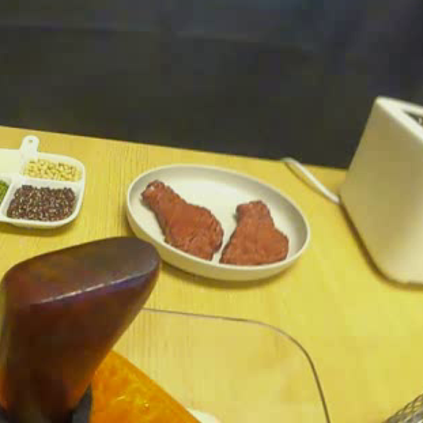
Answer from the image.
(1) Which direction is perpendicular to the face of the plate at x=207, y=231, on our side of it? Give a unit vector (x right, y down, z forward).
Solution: [0.23, -0.81, -0.54]
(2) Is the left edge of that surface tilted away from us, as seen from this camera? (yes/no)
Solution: no
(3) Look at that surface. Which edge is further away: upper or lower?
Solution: upper
